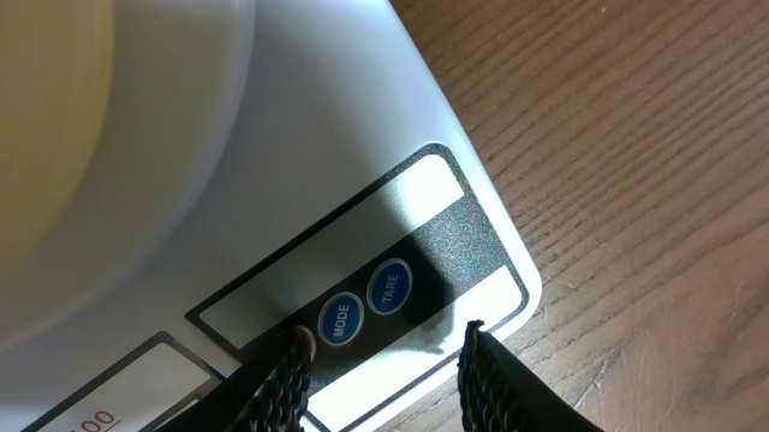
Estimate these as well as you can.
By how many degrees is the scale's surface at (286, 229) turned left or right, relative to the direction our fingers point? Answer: 14 deg right
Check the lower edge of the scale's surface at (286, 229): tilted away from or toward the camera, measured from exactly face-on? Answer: Away from the camera
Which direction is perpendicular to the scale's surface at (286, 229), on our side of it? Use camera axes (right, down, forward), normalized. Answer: (0.23, 0.31, -0.92)
